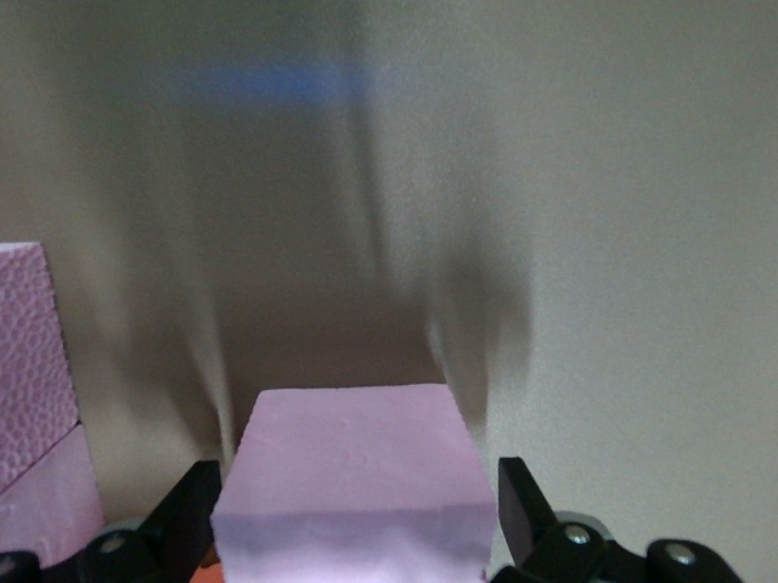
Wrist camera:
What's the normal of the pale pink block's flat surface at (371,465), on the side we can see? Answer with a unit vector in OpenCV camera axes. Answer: x=0.00, y=-0.95, z=-0.30
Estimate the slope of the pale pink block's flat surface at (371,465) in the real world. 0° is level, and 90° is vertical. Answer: 87 degrees
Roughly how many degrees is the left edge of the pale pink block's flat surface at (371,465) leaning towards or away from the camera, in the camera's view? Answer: 2 degrees away from the camera
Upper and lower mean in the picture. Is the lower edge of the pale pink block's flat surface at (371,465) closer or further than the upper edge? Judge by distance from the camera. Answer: closer
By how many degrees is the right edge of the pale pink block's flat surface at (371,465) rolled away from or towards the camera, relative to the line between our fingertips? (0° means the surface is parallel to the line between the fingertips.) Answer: 1 degree away from the camera
